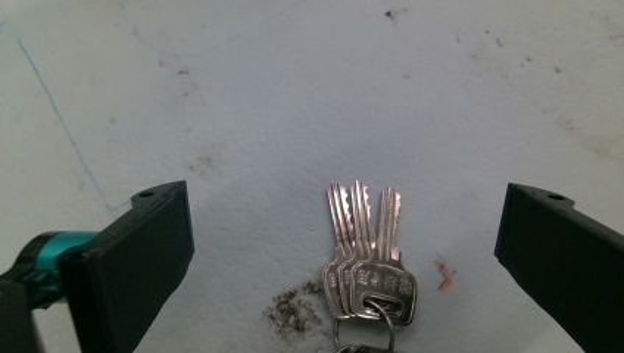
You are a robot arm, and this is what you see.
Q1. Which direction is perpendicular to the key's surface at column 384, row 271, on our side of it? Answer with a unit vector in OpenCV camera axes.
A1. (0.08, -0.51, -0.86)

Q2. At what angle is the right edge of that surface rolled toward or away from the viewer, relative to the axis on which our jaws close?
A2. away from the viewer by 5 degrees

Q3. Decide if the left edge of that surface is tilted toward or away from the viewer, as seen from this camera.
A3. toward the viewer

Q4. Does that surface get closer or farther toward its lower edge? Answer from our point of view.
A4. closer

